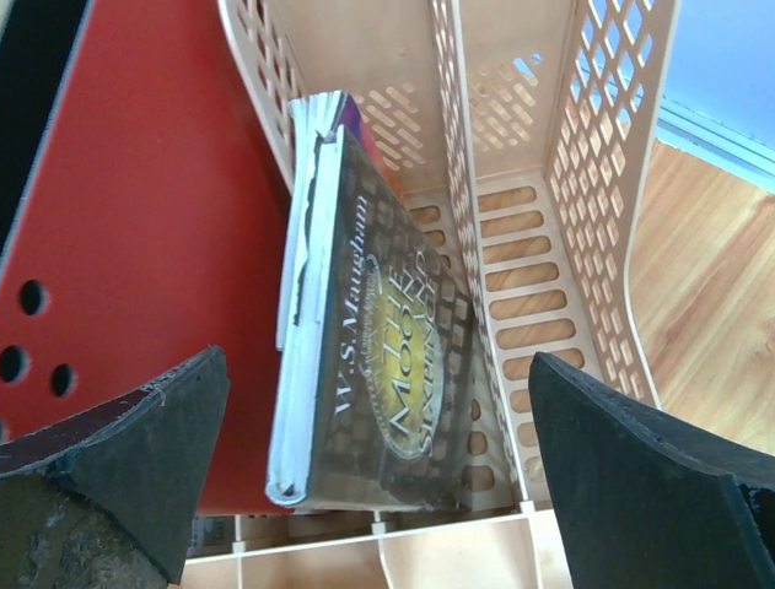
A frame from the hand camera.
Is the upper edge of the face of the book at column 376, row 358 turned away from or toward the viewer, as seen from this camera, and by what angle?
4 degrees away from the viewer
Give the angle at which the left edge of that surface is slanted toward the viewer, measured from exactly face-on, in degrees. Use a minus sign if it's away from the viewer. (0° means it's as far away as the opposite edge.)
65
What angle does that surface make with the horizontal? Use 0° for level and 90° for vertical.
75 degrees
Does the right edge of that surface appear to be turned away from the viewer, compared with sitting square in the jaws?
yes
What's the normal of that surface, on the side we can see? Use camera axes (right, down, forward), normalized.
x=0.92, y=-0.08, z=-0.40
